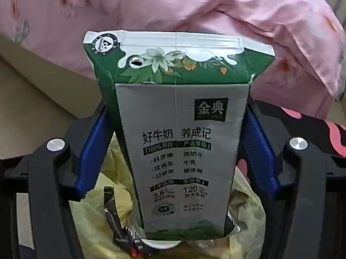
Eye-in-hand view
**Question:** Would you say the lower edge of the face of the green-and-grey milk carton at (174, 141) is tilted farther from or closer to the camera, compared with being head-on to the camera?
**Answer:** farther from the camera

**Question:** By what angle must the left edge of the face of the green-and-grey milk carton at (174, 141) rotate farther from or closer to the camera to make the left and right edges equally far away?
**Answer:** turn it 1 degree farther from the camera

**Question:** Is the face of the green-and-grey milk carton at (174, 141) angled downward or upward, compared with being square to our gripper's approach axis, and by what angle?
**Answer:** 2 degrees upward

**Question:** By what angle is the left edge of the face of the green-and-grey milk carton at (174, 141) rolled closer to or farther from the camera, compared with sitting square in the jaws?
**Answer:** 0 degrees

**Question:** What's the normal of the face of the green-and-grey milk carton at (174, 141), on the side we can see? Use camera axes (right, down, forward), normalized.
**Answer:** [0.00, 0.57, -0.82]

